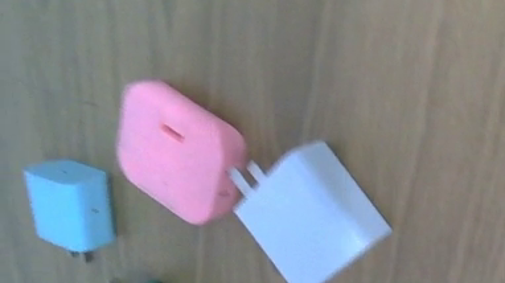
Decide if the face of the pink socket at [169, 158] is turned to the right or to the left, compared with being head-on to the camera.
left
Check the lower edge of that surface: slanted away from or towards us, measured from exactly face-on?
away
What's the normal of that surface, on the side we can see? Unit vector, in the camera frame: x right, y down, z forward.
(-0.64, 0.16, -0.75)
